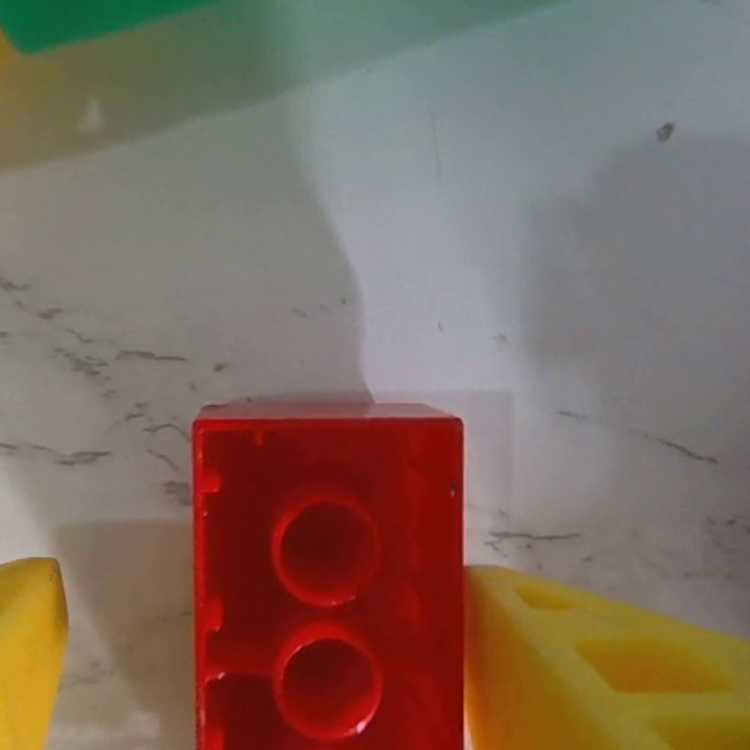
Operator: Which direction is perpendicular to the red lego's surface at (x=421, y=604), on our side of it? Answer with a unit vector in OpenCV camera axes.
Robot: (0.16, 0.12, -0.98)
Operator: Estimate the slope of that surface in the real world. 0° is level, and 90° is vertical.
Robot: 3 deg.
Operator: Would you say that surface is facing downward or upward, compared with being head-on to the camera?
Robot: Downward.
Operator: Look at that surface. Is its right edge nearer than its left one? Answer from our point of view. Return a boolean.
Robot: False
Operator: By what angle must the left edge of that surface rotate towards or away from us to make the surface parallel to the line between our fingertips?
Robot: 0 deg.
